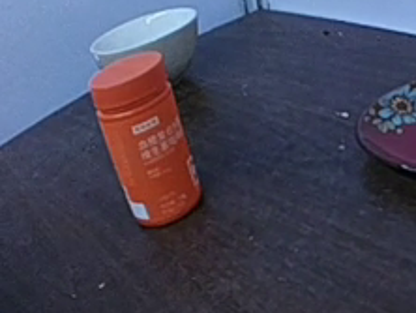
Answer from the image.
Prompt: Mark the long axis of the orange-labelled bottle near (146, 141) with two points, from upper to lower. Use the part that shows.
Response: (125, 58) and (170, 222)

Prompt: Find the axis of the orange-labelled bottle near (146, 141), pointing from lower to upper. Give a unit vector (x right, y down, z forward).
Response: x=-0.25, y=-0.87, z=-0.43

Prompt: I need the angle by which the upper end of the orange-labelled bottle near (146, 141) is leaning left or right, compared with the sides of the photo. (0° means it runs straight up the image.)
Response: Left by 15 deg.

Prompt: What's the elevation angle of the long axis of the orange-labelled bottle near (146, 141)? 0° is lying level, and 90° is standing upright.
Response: 88 deg.

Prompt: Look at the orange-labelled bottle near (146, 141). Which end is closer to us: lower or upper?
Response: Upper.

